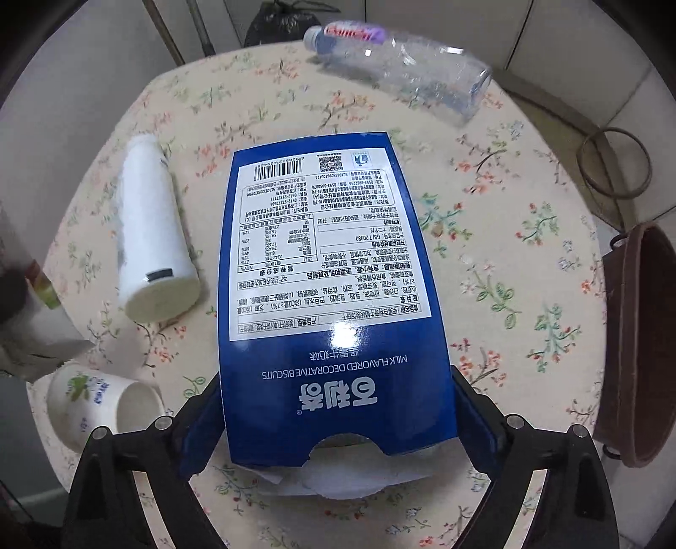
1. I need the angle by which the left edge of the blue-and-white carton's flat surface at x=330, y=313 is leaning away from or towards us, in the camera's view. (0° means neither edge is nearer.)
away from us by 3°
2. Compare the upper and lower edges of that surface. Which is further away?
the upper edge
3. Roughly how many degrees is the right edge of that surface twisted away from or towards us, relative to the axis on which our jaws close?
towards us by 1°
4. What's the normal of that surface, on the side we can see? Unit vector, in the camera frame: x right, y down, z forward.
(-0.02, -0.35, -0.94)
